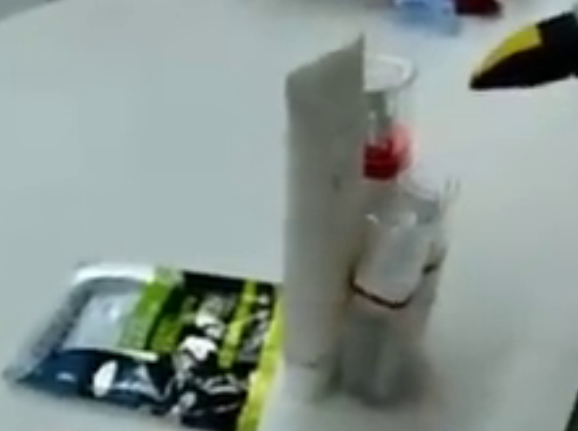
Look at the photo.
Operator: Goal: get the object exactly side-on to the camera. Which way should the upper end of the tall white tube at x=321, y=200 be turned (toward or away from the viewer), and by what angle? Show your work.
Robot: Ends: upper x=329, y=35; lower x=306, y=367
Axis, lower to upper (right, down, forward): x=0.03, y=-0.83, z=-0.56
Result: turn it away from the viewer by 36 deg
